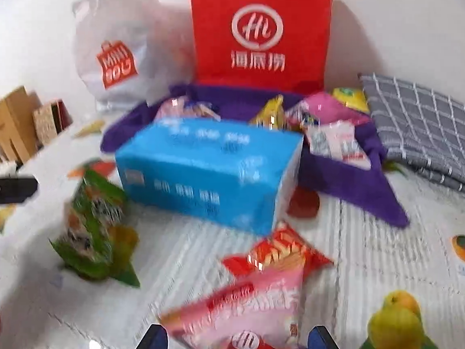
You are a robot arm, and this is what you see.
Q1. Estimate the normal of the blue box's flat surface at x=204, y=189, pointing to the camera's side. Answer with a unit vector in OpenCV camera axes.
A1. x=-0.40, y=0.46, z=-0.79

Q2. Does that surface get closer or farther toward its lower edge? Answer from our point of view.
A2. Farther

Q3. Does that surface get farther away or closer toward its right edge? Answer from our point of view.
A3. Closer

